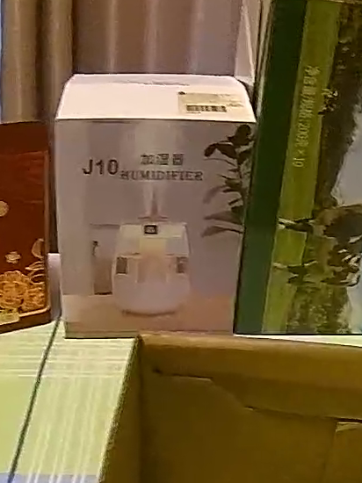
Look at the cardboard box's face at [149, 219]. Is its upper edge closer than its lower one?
Yes.
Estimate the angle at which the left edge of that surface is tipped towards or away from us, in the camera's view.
Towards by 2°.
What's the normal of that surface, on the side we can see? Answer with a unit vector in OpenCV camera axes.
x=0.07, y=0.45, z=-0.89
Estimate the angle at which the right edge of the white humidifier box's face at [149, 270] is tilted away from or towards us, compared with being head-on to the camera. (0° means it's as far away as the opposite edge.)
Away by 3°.
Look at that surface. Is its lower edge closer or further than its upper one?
Further.
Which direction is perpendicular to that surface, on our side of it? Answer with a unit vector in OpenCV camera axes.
x=0.09, y=0.45, z=-0.89
